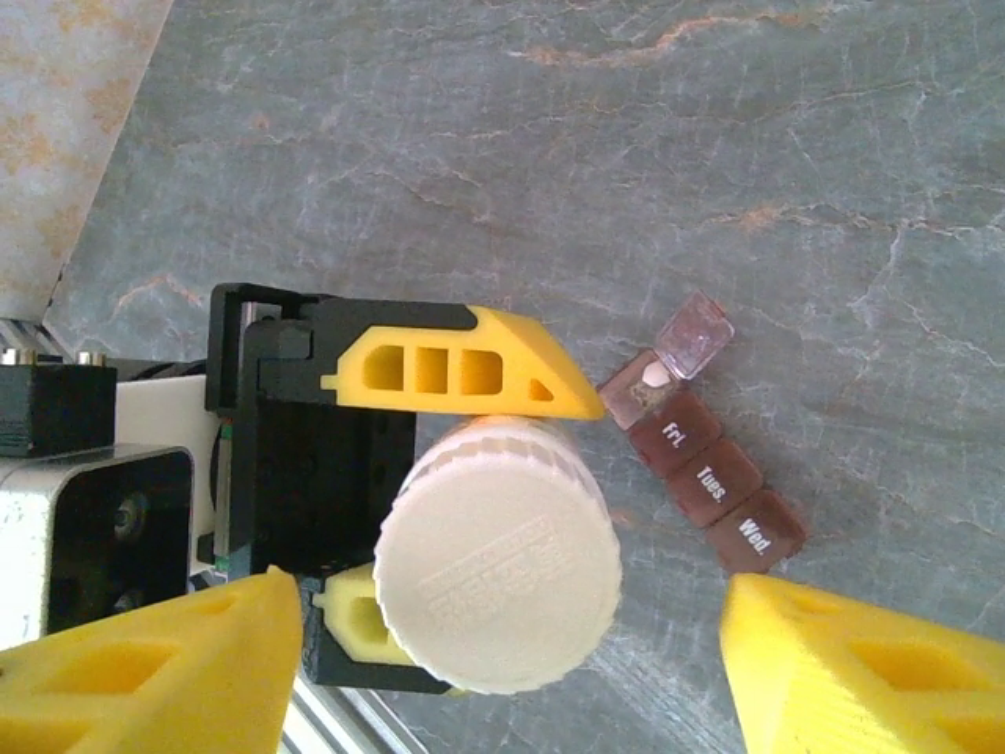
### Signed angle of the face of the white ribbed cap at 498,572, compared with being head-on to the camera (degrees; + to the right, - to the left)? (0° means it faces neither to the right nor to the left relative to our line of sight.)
-5

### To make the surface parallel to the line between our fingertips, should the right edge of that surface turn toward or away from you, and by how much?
turn it 4° away from me

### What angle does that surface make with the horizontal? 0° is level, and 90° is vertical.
24°

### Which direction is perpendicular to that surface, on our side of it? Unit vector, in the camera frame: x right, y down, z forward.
[-0.08, 0.04, -1.00]

